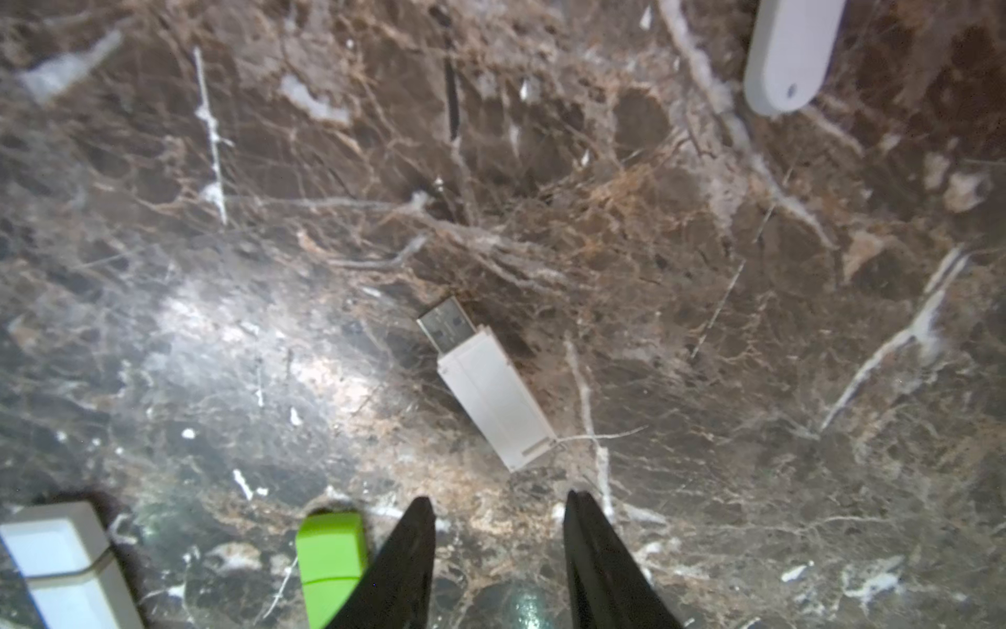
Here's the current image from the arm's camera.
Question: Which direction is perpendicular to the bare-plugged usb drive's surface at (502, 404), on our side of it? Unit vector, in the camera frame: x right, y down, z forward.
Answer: (0.11, 0.29, -0.95)

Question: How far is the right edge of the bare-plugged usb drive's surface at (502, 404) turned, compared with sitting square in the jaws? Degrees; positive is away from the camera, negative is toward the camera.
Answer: 6

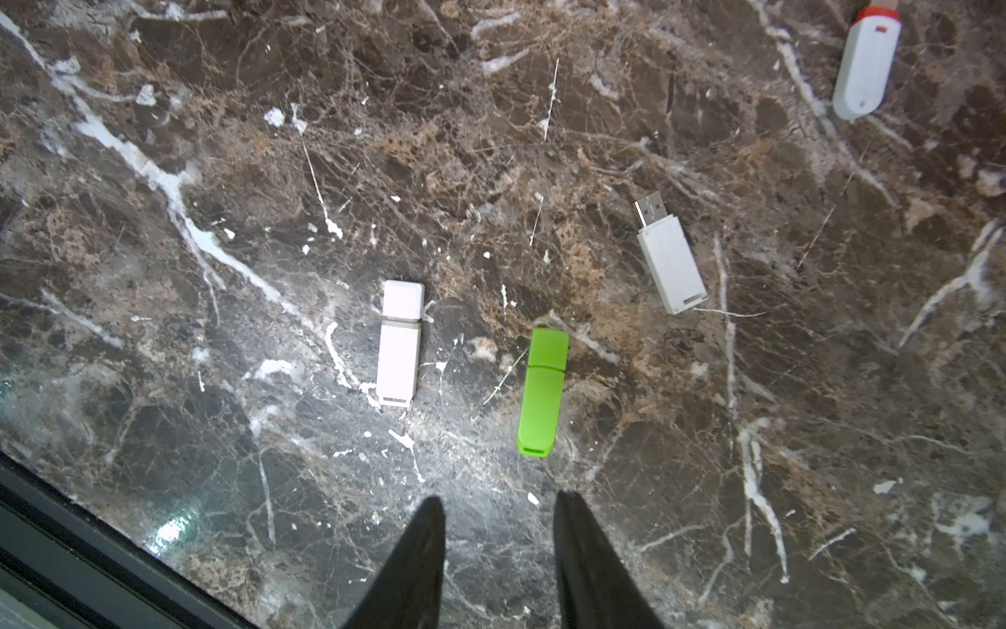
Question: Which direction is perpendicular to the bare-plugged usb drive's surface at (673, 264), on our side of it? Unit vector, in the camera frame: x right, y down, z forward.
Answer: (-0.04, 0.07, -1.00)

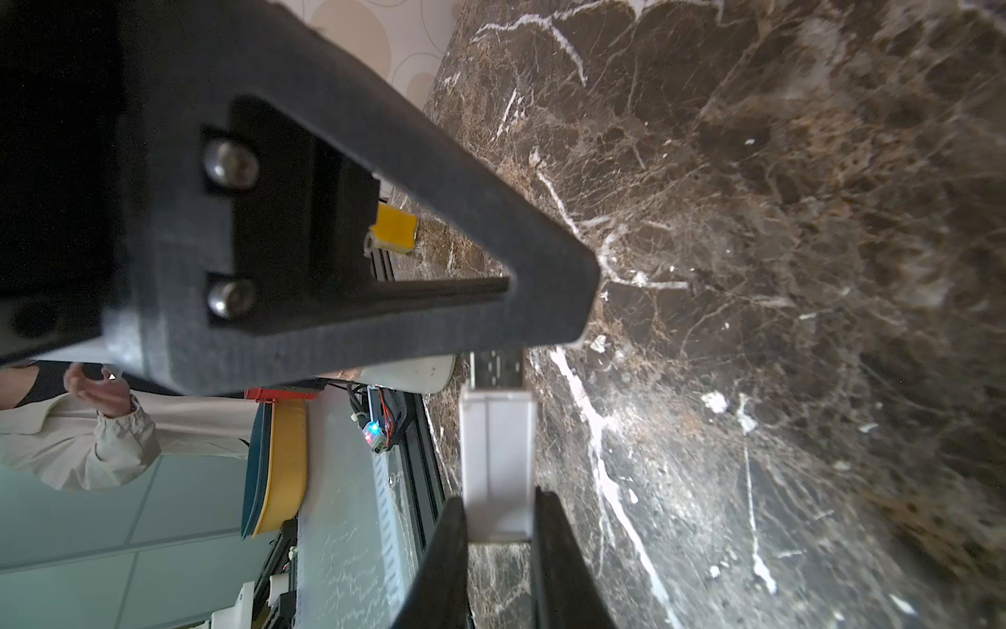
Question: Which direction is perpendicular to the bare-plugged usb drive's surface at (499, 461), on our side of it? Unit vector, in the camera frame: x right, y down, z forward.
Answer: (-0.06, 0.26, -0.96)

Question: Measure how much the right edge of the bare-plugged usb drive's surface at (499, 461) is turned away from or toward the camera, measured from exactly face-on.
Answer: toward the camera by 5°

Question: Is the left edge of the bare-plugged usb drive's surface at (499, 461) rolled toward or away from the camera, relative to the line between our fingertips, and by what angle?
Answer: away from the camera by 4°

